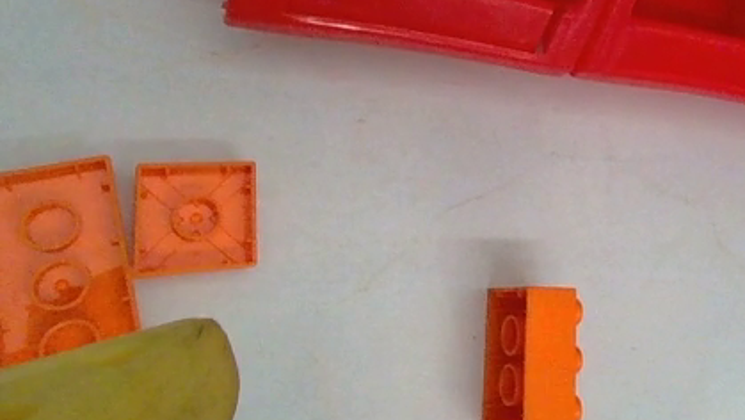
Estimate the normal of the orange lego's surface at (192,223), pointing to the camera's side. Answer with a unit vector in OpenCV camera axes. [0.30, -0.06, -0.95]
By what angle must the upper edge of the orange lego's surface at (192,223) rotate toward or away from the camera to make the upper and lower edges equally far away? turn it toward the camera by 3 deg
